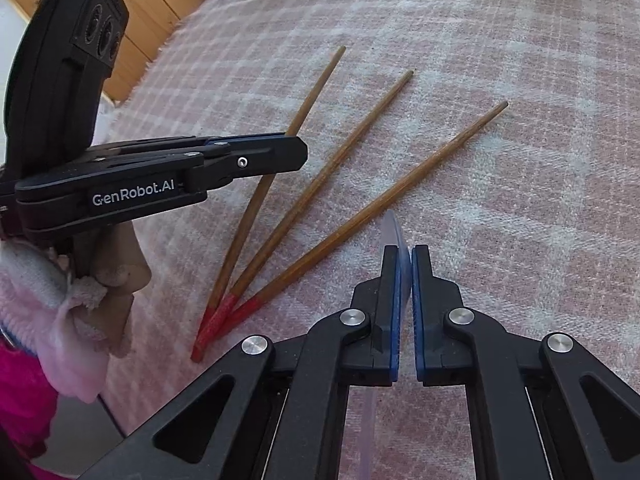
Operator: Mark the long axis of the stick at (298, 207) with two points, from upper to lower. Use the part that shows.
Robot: (412, 71) and (197, 350)
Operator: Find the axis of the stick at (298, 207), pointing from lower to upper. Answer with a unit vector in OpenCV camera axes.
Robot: x=0.61, y=-0.79, z=-0.11
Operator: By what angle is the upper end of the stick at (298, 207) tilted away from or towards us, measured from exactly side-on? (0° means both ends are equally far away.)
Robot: 6° towards us.
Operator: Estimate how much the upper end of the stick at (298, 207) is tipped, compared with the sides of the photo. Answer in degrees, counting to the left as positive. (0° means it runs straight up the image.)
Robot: -38
